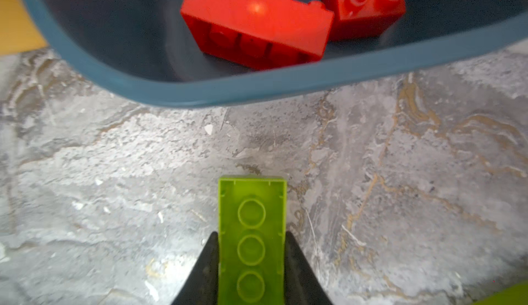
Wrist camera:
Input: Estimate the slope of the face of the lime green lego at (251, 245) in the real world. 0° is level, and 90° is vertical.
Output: 2 degrees
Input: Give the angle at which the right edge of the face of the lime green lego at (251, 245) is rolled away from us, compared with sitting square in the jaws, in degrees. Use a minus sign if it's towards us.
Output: -2
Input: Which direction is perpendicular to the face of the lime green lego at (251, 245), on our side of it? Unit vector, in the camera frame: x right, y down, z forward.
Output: (0.05, 0.04, -1.00)
